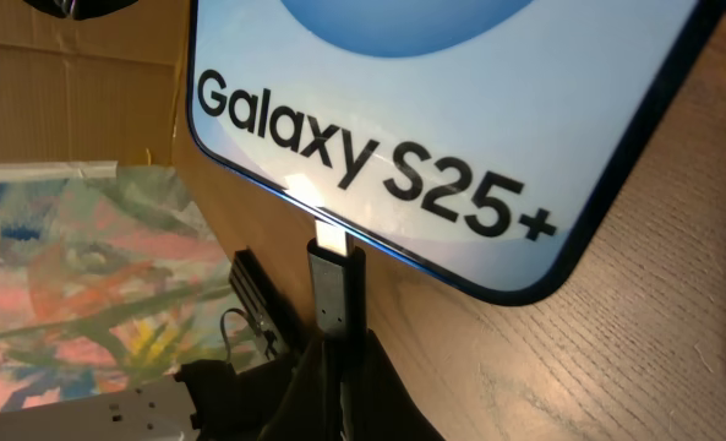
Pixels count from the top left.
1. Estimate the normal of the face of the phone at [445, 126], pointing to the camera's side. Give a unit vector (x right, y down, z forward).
(-0.52, 0.21, -0.83)
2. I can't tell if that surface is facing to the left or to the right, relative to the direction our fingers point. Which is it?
Left
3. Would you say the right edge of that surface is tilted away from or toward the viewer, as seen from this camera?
Toward
